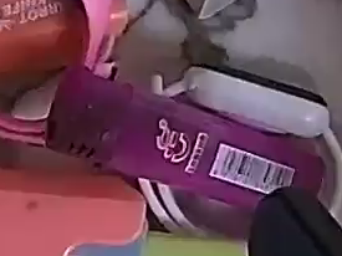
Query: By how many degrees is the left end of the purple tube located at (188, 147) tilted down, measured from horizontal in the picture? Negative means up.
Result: -15
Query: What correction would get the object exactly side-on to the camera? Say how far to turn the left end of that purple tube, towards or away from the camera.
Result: turn it 31° away from the camera
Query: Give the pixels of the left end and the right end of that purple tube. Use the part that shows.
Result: (49, 108) and (327, 183)
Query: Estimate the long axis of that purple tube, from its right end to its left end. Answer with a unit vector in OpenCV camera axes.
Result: x=-0.85, y=-0.24, z=-0.47
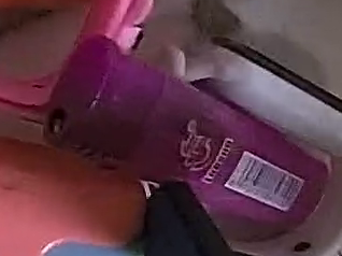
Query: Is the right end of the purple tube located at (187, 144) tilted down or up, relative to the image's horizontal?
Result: down
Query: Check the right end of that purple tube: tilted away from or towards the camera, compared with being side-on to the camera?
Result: away from the camera
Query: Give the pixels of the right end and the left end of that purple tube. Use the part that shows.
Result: (312, 214) and (60, 74)
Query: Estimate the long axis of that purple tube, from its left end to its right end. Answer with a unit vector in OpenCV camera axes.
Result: x=0.62, y=0.35, z=0.70
